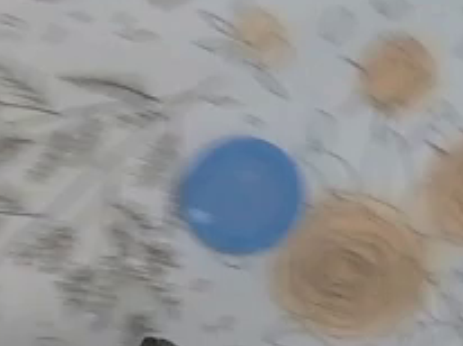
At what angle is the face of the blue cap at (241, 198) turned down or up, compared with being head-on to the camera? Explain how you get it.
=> Normal (right, down, forward): x=0.08, y=-0.11, z=-0.99
Result: 5 deg up
